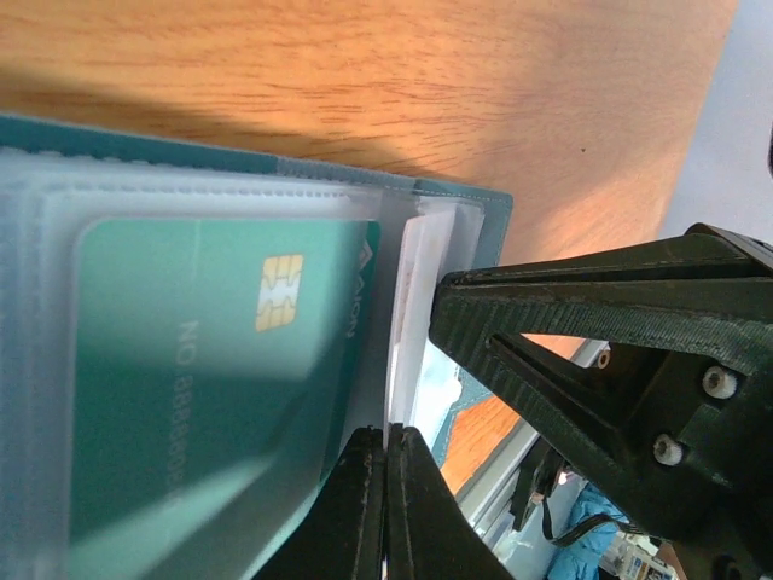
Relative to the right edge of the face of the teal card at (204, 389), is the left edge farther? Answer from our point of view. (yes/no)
No.
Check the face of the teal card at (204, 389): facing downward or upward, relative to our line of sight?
Downward.
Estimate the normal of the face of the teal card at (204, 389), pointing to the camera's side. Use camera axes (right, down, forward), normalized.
x=0.81, y=0.30, z=-0.51
